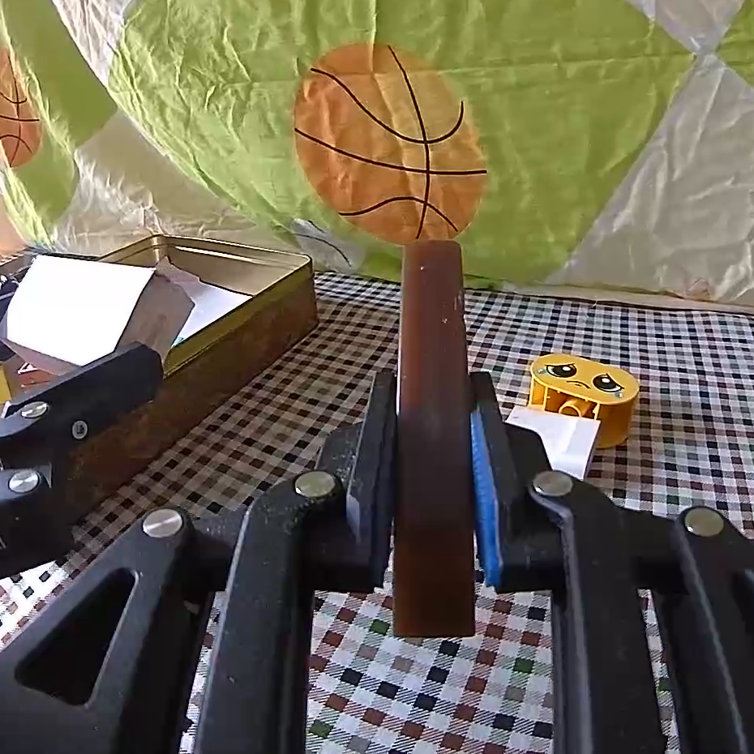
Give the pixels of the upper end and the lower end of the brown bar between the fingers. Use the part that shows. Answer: (430, 241) and (435, 636)
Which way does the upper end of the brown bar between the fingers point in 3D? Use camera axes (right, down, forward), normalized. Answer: [0.05, -0.90, 0.44]
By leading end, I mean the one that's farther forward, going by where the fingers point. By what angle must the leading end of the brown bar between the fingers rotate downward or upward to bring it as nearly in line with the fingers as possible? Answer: Turn it down by 35 deg
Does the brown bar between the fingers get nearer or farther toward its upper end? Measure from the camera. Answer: Farther
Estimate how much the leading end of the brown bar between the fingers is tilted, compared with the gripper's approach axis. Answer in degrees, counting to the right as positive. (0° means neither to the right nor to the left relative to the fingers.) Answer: 0
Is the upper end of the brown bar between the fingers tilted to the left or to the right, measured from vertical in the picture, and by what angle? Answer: Left by 1 deg
